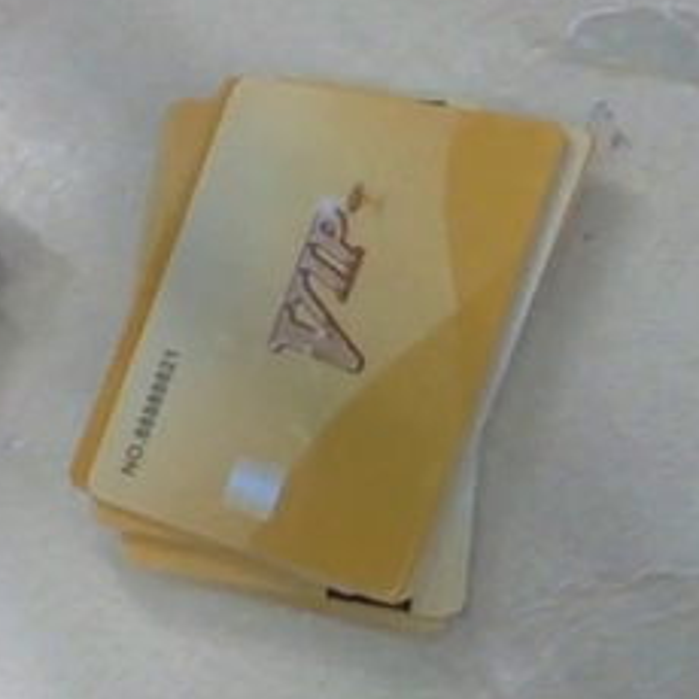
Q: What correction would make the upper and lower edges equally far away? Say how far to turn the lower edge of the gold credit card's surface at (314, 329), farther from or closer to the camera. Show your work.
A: Normal (right, down, forward): (-0.12, -0.23, -0.97)
Result: turn it farther from the camera by 14 degrees
